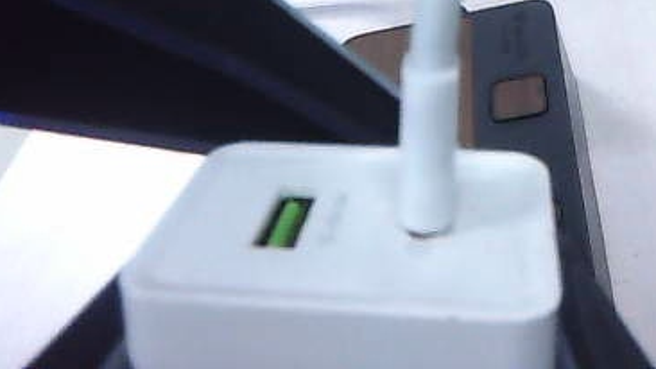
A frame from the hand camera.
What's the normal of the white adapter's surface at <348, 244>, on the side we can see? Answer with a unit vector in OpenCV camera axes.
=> [-0.06, -0.80, -0.59]
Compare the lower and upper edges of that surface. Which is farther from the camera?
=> Upper.
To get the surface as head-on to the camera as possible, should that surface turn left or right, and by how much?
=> Turn it 4° right.
